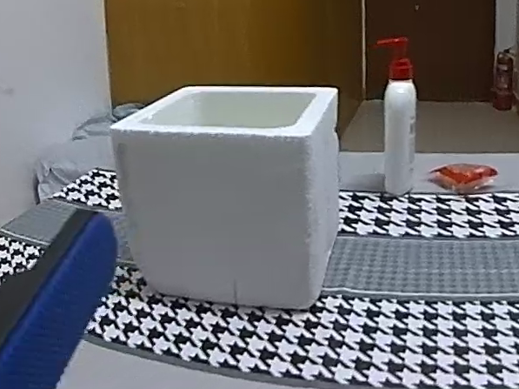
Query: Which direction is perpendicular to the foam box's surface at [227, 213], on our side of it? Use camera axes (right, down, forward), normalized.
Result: [-0.24, 0.39, -0.89]
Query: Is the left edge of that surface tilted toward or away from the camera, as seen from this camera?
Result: away
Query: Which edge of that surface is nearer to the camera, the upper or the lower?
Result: the upper edge
